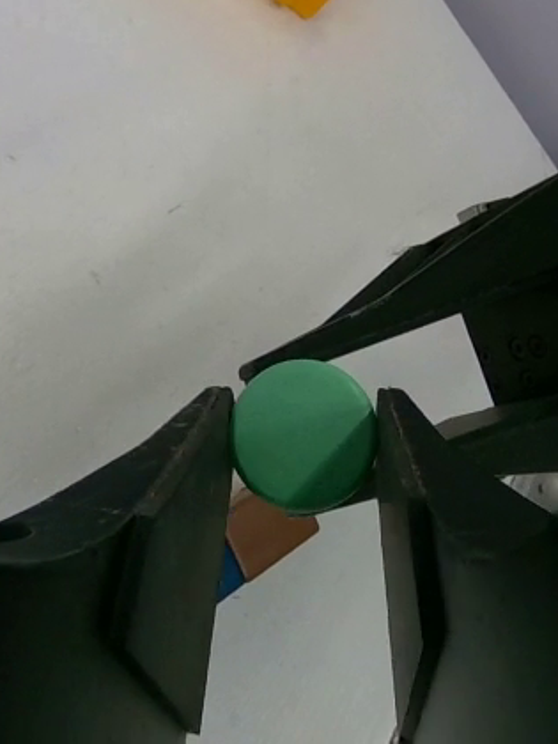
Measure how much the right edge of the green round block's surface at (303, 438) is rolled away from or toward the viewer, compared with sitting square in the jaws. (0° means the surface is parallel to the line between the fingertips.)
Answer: 0°
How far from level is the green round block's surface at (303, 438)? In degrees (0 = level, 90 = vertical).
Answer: 38°
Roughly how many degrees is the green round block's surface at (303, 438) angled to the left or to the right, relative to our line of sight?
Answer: left by 2°
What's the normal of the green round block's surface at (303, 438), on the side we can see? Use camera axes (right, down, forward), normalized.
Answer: [-0.07, -0.22, -0.97]
